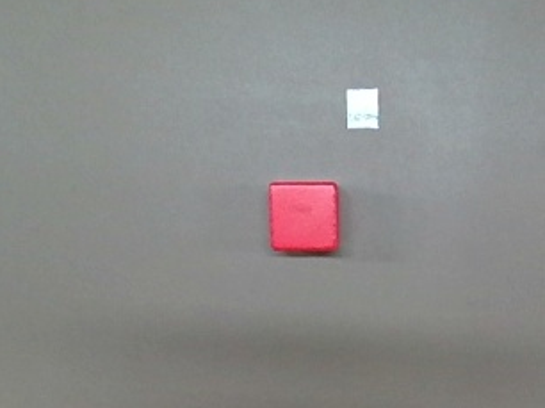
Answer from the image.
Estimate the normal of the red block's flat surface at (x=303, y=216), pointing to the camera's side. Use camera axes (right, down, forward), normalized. (-0.16, 0.02, -0.99)
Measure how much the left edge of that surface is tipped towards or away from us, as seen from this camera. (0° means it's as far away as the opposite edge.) Away by 7°.
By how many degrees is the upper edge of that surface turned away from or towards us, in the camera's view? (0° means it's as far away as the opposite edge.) Towards by 2°.
